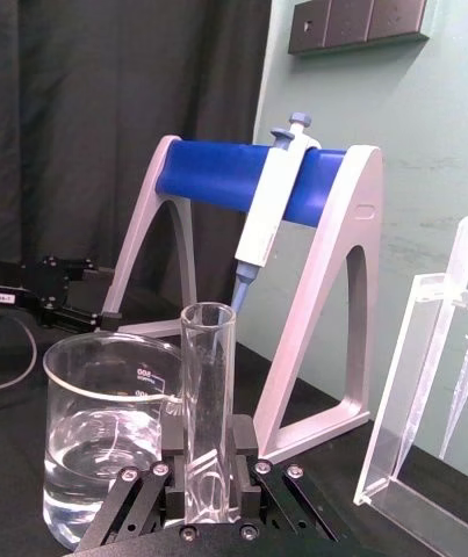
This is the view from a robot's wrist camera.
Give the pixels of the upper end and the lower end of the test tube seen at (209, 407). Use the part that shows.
(207, 303) and (211, 523)

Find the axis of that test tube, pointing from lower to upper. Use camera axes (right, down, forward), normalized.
[-0.01, -0.97, -0.25]

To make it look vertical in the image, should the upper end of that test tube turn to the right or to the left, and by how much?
Turn it right by 1 deg

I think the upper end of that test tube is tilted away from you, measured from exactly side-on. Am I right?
No

